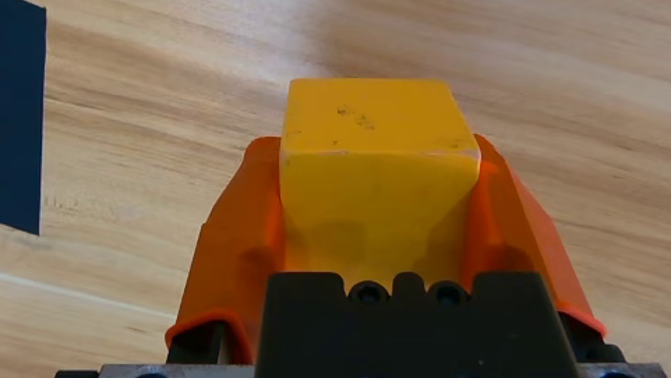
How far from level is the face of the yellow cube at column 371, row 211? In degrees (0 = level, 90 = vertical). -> 5°
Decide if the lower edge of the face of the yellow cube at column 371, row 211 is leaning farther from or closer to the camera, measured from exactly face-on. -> Farther
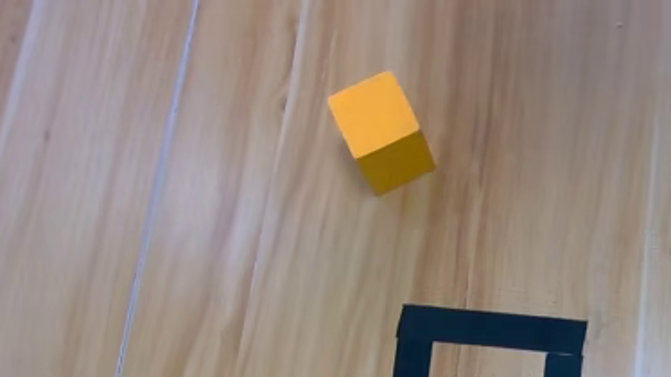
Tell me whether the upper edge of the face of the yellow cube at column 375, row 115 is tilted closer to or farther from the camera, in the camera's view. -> Farther
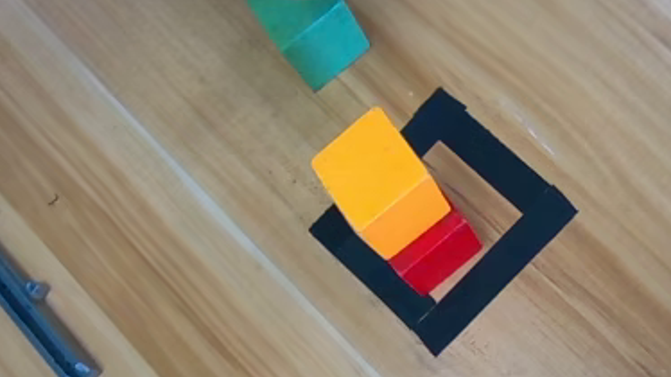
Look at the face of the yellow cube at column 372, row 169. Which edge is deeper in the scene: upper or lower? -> Upper
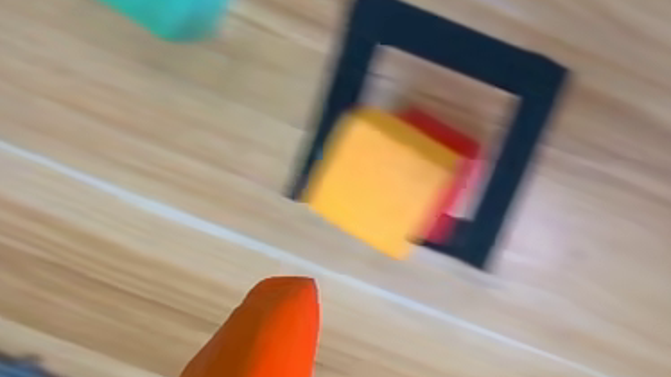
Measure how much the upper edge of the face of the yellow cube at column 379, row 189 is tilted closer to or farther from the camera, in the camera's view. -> 13° closer
